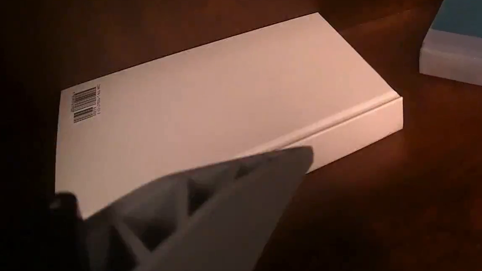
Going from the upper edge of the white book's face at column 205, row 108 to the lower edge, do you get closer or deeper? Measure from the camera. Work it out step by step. Normal (right, down, forward): (-0.24, -0.70, -0.67)
Result: Closer
